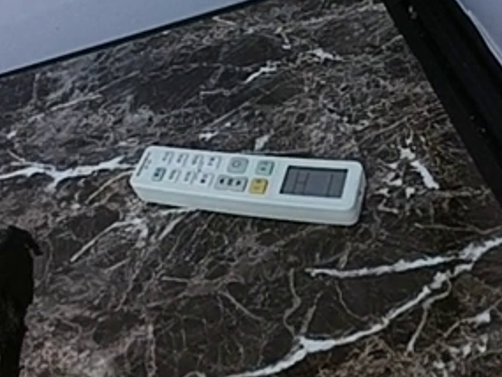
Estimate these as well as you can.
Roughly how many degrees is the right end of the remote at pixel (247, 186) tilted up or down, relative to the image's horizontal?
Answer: 5° down
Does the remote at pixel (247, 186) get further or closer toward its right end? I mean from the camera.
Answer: Closer
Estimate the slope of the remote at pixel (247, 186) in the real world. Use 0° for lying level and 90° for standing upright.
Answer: 1°
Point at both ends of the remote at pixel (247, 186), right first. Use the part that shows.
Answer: (363, 194) and (132, 172)
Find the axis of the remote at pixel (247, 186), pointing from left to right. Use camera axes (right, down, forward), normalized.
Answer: [0.93, 0.09, -0.35]
